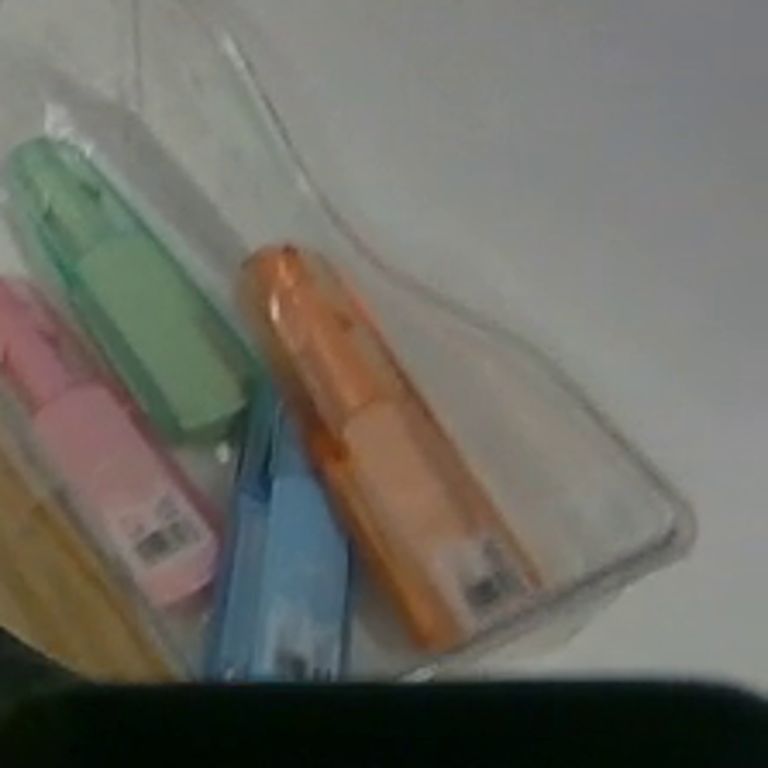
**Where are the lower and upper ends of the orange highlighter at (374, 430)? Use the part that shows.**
(490, 632) and (269, 245)

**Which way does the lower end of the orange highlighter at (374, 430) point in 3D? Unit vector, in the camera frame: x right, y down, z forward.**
(0.45, 0.89, -0.10)

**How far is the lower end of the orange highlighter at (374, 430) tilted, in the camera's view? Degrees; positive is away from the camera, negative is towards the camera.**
-5

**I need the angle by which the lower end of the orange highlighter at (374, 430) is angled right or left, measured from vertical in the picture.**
30° right.

